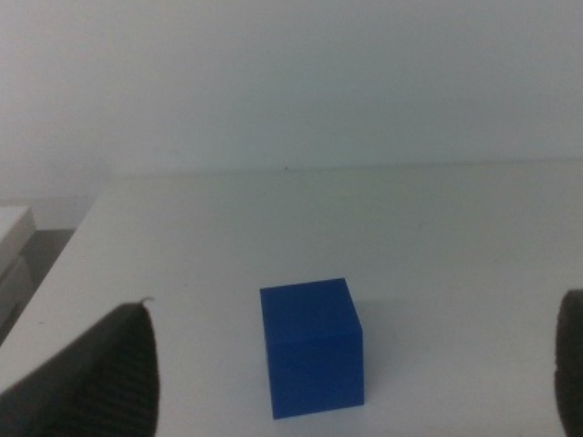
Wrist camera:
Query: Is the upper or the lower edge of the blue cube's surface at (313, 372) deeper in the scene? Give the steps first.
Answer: Normal (right, down, forward): x=0.16, y=0.53, z=-0.83
Result: Lower
